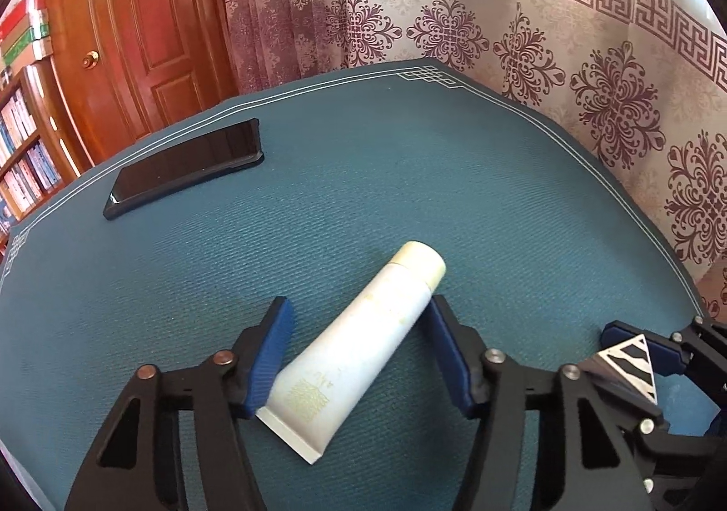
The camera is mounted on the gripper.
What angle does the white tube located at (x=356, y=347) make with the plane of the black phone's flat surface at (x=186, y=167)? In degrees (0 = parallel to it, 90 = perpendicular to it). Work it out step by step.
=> Ends: lower (x=277, y=440); upper (x=430, y=247)
Axis, upper to lower (right, down, forward): x=-0.58, y=0.66, z=-0.47
Other normal: x=0.00, y=-0.55, z=-0.83
Result: 2°
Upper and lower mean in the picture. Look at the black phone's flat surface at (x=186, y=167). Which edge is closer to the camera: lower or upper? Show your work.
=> Normal (right, down, forward): x=0.00, y=-0.55, z=-0.83
Result: lower
